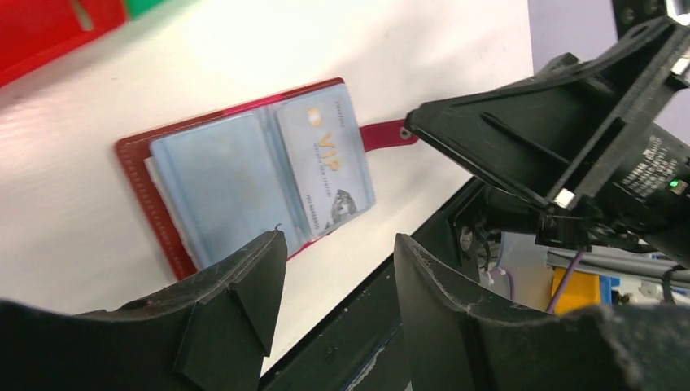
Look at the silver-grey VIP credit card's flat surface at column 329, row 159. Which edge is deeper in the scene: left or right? Right
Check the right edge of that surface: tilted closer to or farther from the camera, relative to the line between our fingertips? Farther
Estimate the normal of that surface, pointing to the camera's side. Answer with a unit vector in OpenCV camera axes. [0.70, 0.03, -0.71]
